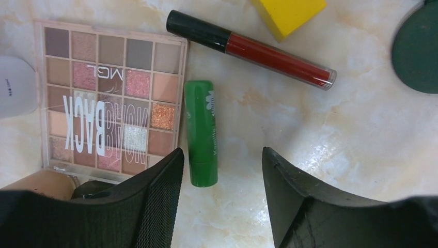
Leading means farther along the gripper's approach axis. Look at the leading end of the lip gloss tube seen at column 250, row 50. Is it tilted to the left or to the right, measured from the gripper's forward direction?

to the left

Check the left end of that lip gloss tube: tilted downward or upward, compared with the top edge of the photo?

upward

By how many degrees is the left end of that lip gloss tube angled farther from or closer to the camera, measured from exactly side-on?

1 deg farther from the camera

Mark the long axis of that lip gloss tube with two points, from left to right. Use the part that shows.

column 167, row 20 and column 334, row 82

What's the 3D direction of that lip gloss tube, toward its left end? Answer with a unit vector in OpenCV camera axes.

x=-0.93, y=-0.35, z=0.03

